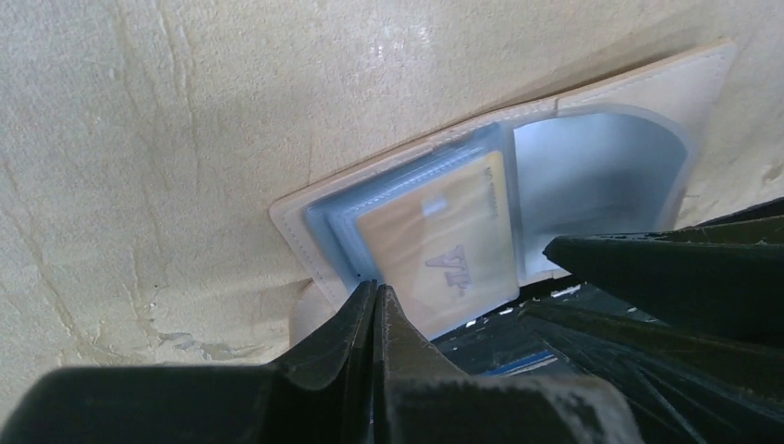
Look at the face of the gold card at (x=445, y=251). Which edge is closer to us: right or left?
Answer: Left.
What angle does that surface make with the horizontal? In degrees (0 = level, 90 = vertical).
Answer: 3 degrees.
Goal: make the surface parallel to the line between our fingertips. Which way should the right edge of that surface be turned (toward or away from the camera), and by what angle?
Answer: Turn it toward the camera by 19 degrees.
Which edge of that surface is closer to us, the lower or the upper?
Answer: Upper.
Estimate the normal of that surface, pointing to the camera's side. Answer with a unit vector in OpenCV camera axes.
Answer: x=0.33, y=0.58, z=-0.75
